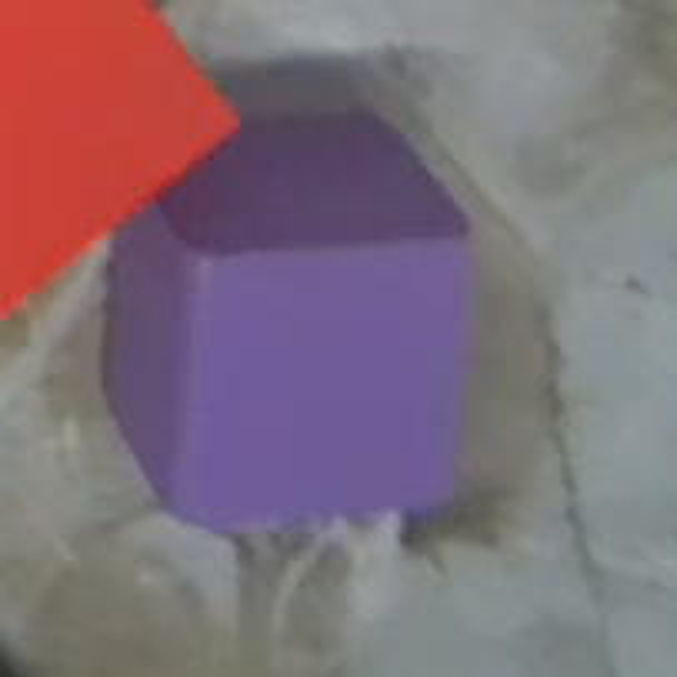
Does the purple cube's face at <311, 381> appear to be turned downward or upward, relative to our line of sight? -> down
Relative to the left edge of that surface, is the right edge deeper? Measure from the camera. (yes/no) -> yes
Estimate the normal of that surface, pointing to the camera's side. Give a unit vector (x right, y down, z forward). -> x=0.44, y=0.66, z=-0.61
